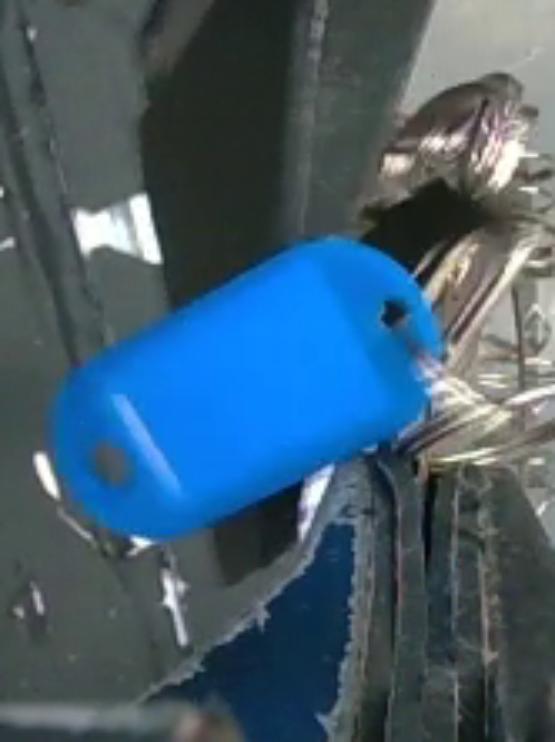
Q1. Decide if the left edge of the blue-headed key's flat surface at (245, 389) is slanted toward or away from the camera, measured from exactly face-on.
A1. Away from the camera.

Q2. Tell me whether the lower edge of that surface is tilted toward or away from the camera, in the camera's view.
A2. Away from the camera.

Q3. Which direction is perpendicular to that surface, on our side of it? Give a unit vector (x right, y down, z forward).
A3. x=-0.28, y=0.27, z=-0.92

